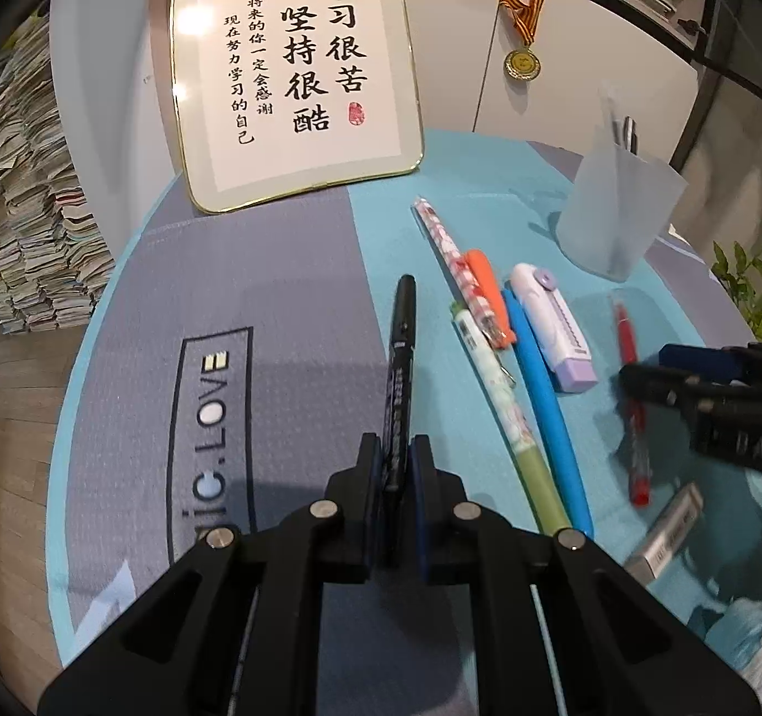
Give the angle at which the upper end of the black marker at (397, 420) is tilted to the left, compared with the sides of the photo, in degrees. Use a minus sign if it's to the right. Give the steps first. Ends: upper (404, 274); lower (389, 565)
Result: -3
